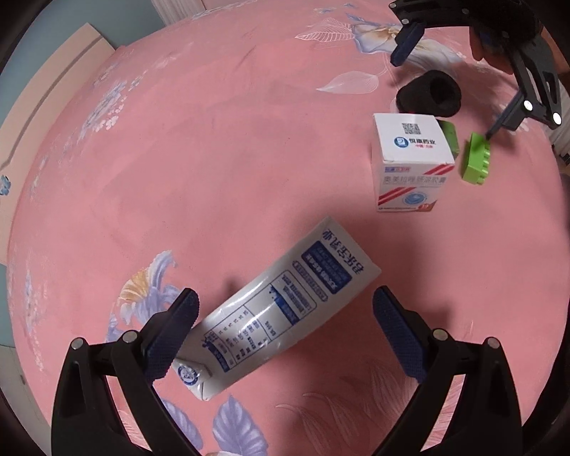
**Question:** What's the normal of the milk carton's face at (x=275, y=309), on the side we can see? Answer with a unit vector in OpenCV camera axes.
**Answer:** (-0.16, -0.30, -0.94)

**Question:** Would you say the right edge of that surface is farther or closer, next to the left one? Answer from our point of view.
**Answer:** Closer

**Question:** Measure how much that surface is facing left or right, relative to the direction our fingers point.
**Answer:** Left by 11°

